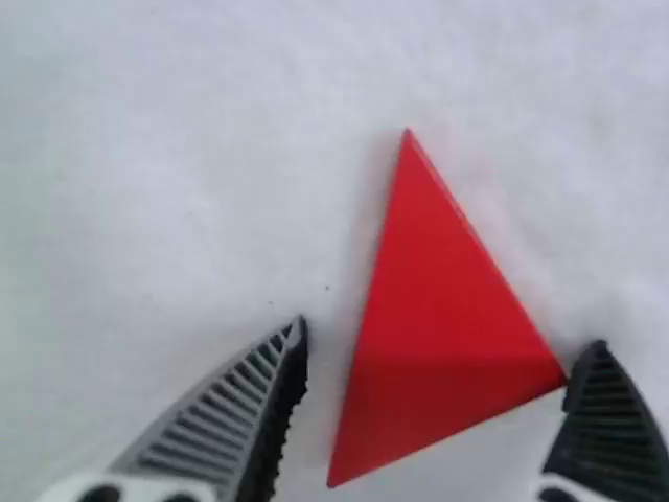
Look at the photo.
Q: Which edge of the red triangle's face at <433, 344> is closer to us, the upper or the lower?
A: Upper.
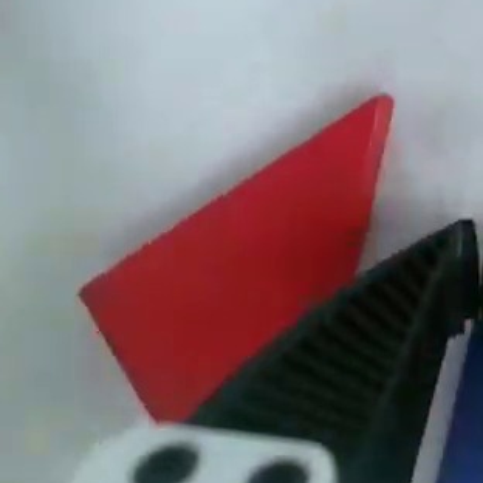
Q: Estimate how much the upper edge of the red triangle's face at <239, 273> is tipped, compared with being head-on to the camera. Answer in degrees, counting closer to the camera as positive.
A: 14
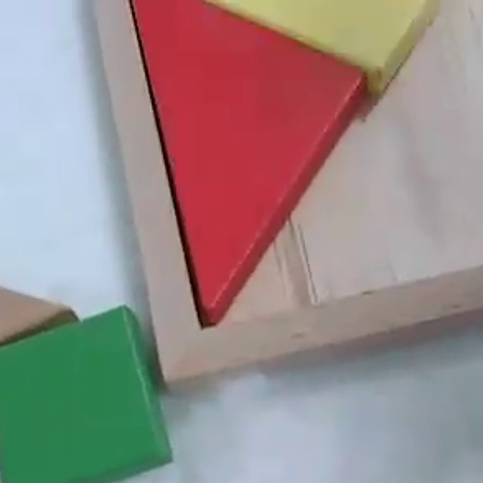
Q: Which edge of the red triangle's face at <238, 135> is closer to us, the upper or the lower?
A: Lower.
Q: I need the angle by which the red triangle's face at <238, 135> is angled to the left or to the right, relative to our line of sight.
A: Left by 11 degrees.
